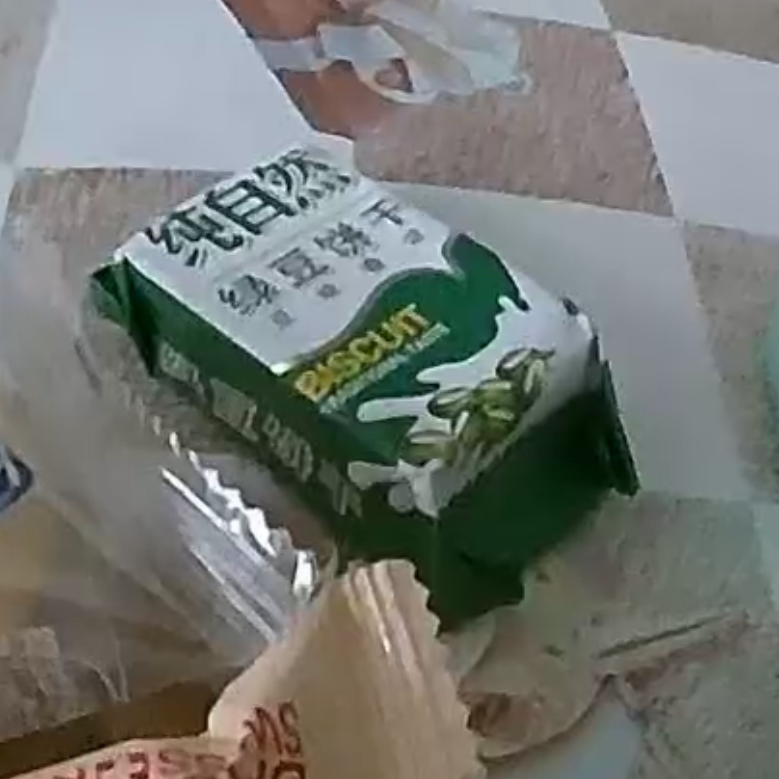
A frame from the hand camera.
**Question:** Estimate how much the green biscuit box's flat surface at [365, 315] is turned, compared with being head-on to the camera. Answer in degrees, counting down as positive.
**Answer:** -48

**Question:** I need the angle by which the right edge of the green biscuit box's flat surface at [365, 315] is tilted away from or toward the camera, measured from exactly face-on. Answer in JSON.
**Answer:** {"direction": "away", "degrees": 3}

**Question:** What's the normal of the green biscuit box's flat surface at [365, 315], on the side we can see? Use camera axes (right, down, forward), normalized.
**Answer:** (0.06, -0.70, -0.71)

